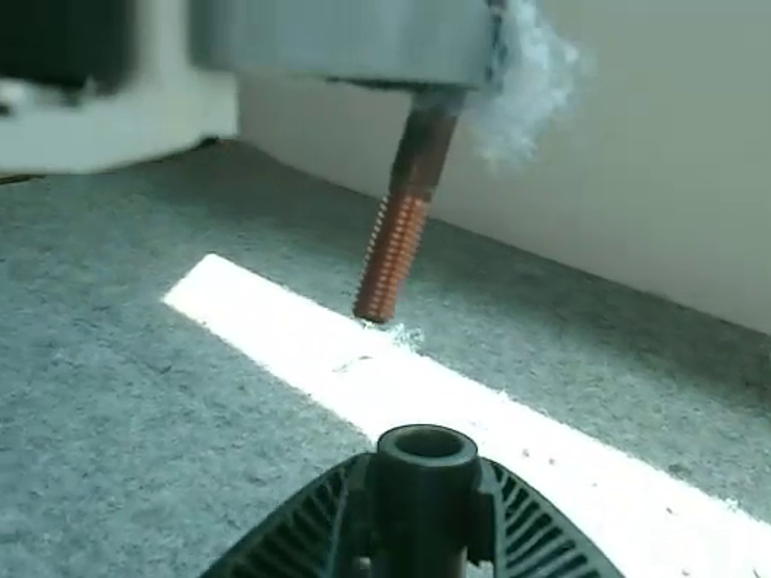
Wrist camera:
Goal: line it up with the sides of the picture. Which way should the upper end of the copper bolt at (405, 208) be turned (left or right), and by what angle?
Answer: turn it left by 18 degrees
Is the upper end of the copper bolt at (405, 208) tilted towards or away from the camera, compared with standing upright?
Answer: away from the camera
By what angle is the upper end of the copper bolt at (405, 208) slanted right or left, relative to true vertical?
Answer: right by 18 degrees
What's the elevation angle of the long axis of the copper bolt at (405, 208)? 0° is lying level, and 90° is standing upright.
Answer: 62 degrees
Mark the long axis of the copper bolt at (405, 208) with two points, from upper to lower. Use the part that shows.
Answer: (444, 87) and (368, 320)
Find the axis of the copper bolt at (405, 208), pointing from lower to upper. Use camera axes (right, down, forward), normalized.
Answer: [0.32, -0.94, -0.09]
